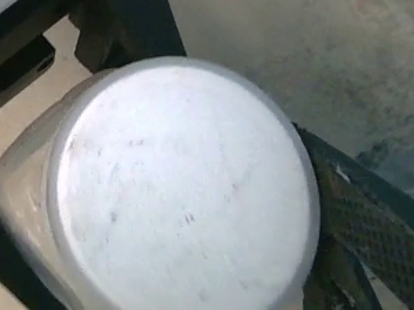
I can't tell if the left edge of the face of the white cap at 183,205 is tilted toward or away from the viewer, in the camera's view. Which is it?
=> Toward
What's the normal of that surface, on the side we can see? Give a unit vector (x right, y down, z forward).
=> x=0.27, y=-0.10, z=-0.96
